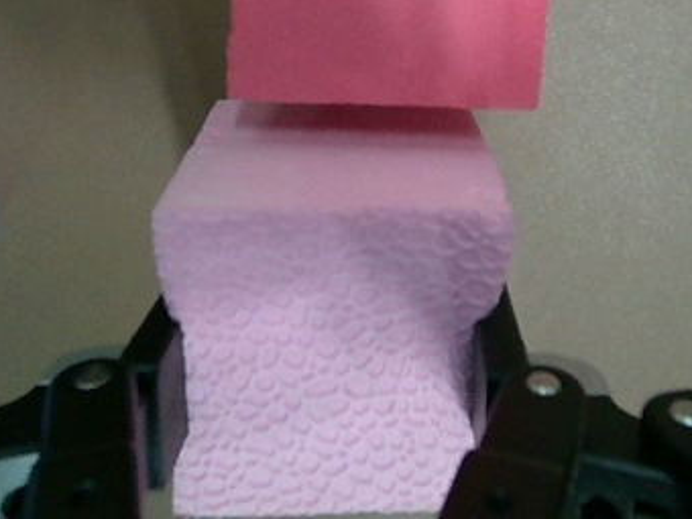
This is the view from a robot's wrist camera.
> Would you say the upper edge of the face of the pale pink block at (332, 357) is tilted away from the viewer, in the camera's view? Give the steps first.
Normal (right, down, forward): x=0.00, y=0.46, z=-0.89
Result: no
